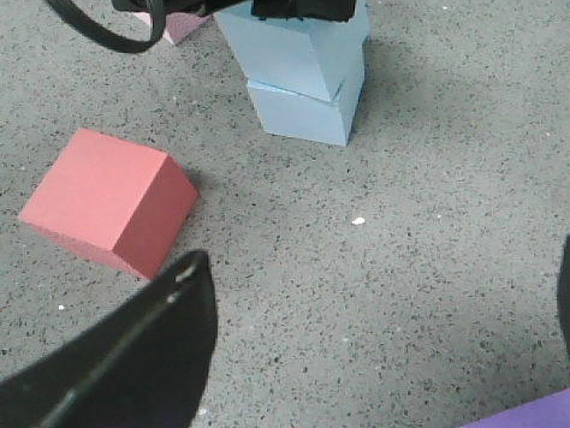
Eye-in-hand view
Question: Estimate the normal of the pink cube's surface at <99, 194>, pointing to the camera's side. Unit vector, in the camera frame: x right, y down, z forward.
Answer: x=-0.17, y=-0.37, z=-0.91

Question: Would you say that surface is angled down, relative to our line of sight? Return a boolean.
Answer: false

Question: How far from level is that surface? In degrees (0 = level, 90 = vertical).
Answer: 0°

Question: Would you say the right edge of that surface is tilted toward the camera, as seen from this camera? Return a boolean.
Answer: true

